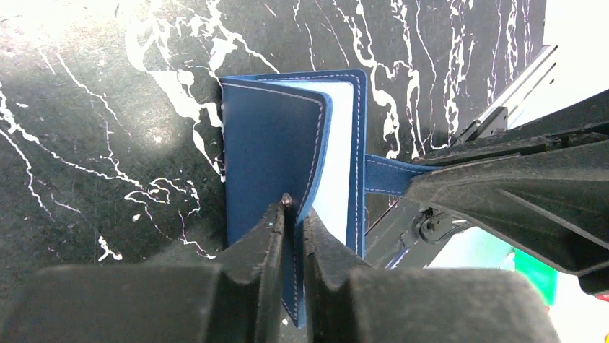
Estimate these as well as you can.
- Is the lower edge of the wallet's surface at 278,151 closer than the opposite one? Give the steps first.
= Normal (right, down, forward): [-0.76, 0.14, -0.63]
Result: no
